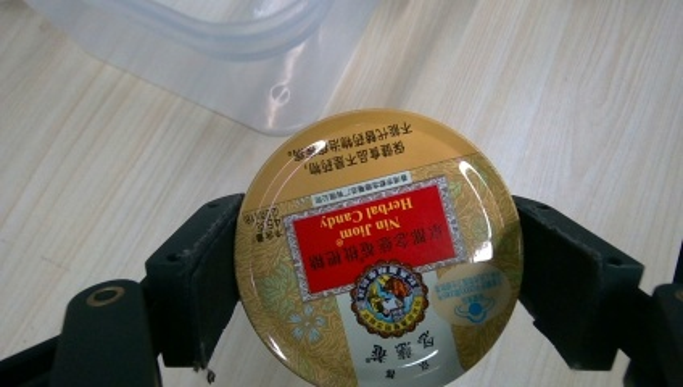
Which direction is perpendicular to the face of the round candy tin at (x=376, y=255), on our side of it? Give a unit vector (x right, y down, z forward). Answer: x=0.00, y=-0.06, z=-1.00
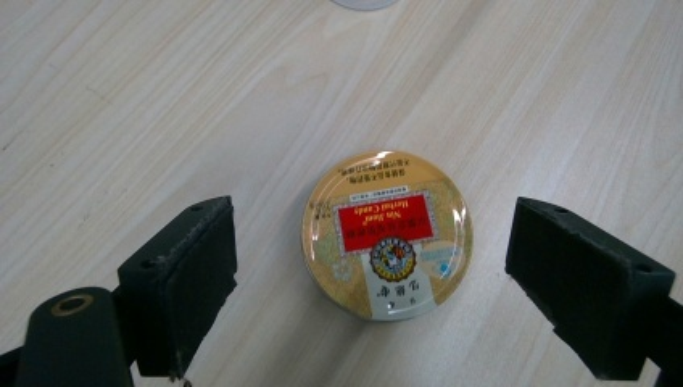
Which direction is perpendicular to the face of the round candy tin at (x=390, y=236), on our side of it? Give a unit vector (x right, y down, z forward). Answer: x=0.01, y=-0.27, z=-0.96
